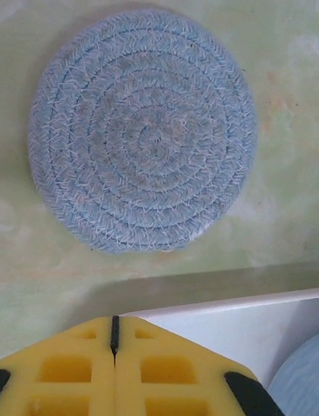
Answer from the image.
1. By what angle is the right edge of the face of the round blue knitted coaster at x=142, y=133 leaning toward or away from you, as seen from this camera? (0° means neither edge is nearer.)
away by 20°
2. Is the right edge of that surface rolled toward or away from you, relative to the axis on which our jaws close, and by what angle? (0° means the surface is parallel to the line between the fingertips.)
away by 15°
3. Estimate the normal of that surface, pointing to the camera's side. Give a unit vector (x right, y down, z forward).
[0.38, 0.11, -0.92]
